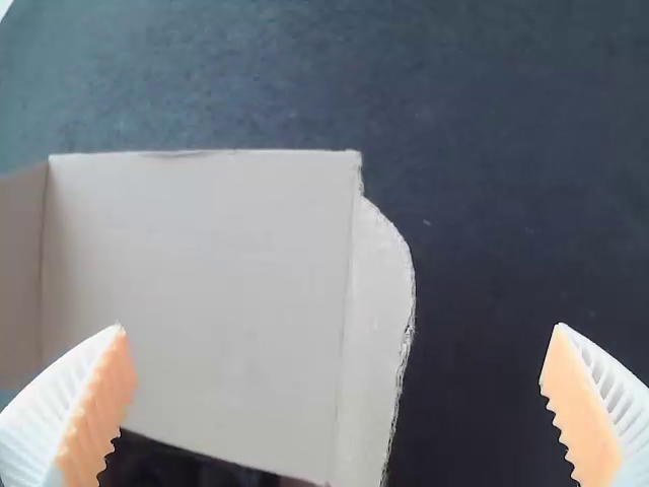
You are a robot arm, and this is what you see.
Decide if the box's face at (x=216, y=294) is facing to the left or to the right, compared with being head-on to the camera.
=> Left.
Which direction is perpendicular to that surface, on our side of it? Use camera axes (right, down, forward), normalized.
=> x=-0.28, y=-0.04, z=-0.96
